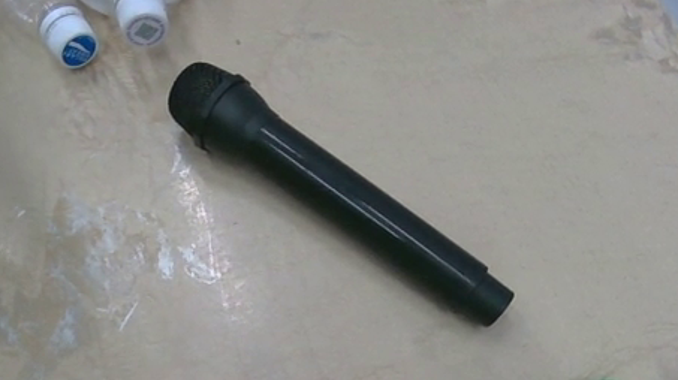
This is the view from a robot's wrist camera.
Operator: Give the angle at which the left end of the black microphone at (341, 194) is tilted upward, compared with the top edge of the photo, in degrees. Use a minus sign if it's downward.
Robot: 36
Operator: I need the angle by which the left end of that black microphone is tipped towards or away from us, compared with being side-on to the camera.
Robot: away from us by 8°
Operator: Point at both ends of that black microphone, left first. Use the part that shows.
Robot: (177, 77) and (503, 311)
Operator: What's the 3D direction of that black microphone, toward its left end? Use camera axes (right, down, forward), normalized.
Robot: [-0.81, -0.57, 0.13]
